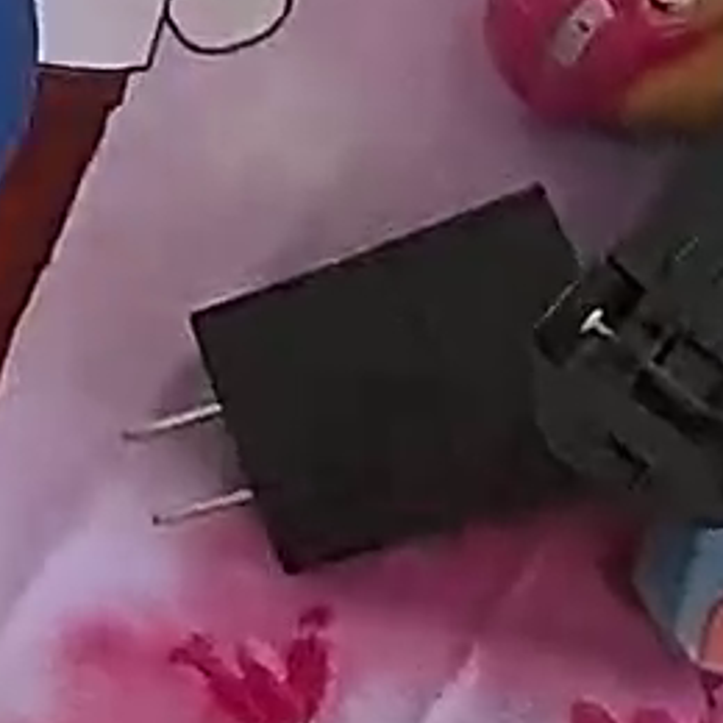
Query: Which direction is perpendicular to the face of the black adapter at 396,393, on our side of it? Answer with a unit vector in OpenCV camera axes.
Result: [-0.14, -0.08, -0.99]
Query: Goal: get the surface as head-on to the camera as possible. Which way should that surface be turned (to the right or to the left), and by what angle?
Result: Turn it 7° to the right.
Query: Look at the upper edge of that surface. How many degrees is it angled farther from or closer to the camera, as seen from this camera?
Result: 3° farther from the camera.
